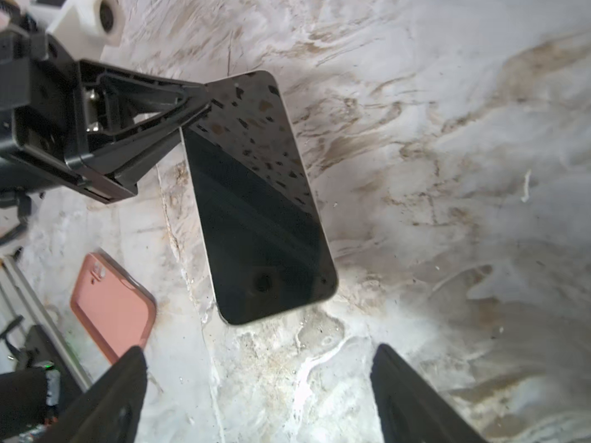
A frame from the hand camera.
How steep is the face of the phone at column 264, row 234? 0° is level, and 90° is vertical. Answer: 33°
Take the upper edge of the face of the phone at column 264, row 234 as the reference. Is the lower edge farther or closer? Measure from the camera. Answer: closer
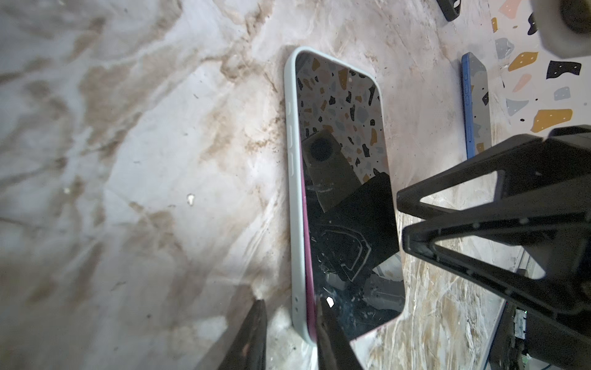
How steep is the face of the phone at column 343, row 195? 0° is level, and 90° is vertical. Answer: 4°
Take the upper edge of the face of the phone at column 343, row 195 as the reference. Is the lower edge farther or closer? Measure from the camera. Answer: closer
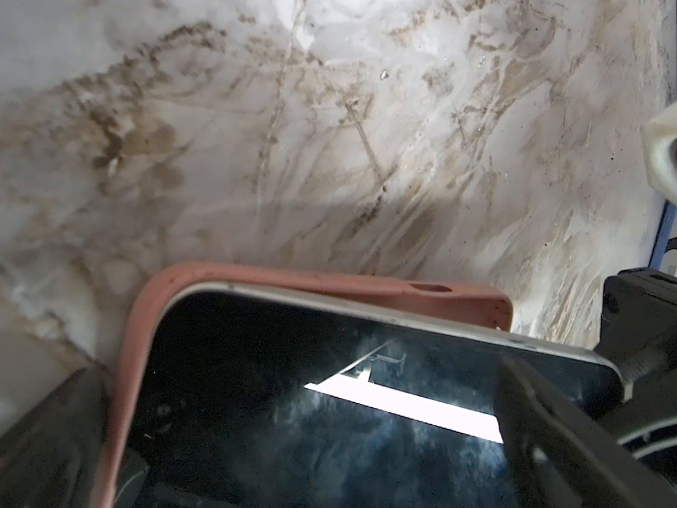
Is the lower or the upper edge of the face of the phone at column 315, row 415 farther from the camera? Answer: lower
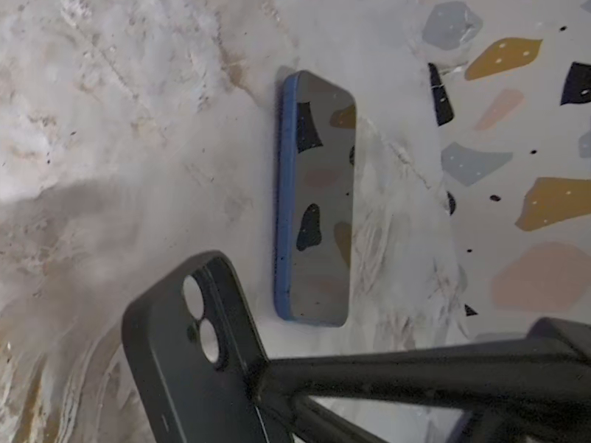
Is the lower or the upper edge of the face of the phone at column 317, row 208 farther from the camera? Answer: upper
